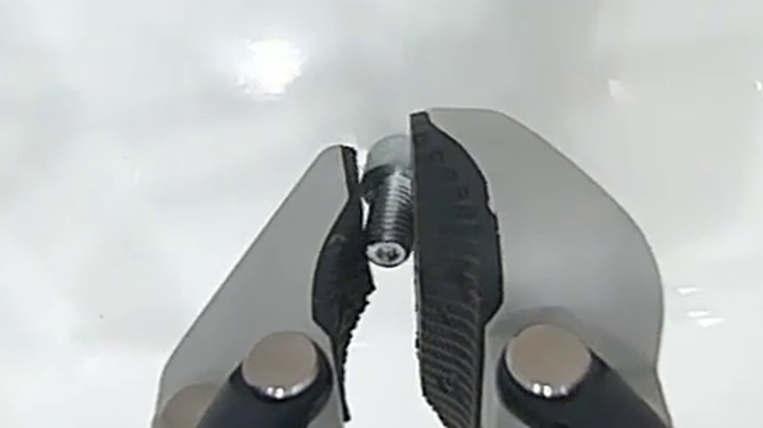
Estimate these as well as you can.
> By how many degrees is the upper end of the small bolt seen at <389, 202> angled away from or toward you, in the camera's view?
away by 36 degrees
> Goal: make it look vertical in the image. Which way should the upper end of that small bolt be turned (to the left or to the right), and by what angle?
turn it left by 2 degrees
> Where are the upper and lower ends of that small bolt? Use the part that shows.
<391, 134> and <387, 270>
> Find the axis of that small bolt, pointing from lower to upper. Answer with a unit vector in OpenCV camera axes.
(0.03, -0.82, 0.57)
